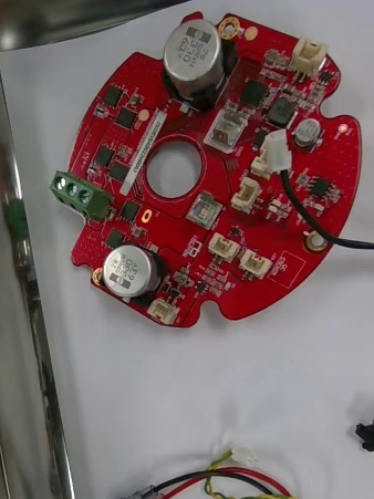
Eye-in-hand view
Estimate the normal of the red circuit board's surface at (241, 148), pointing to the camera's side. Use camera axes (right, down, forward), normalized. x=-0.16, y=-0.10, z=-0.98
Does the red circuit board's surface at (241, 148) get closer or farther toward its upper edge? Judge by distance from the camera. farther
